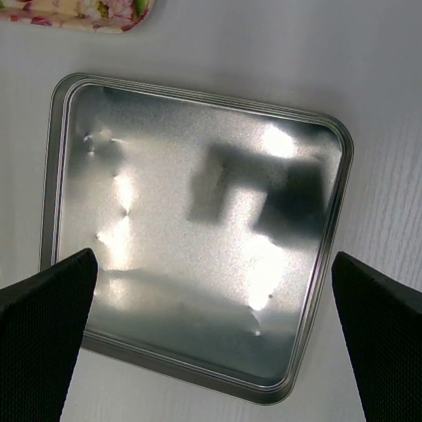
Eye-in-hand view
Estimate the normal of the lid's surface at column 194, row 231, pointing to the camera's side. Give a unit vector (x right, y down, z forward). (-0.25, 0.19, -0.95)
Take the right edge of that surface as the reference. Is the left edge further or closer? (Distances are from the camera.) Further
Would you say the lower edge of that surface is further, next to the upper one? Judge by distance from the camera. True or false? True
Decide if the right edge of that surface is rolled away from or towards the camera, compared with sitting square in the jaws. Towards
